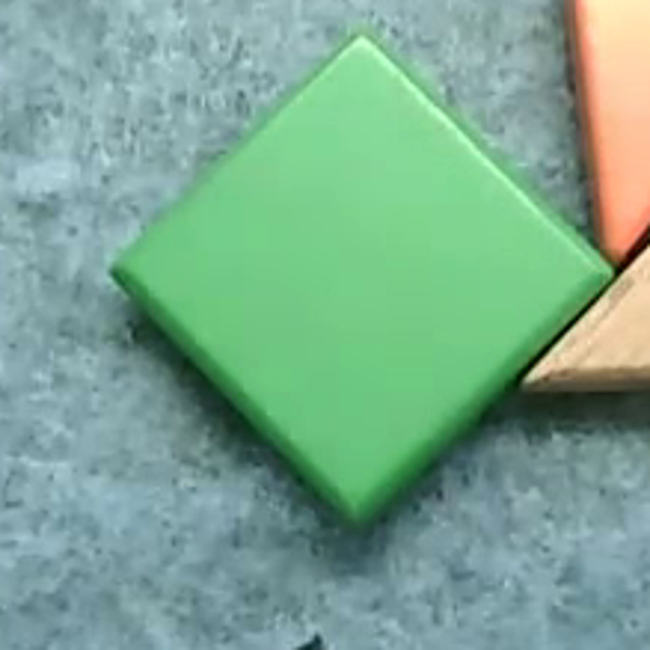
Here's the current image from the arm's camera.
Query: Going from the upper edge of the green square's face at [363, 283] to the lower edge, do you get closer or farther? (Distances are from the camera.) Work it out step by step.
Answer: Normal (right, down, forward): x=-0.09, y=-0.22, z=-0.97
Result: Closer.
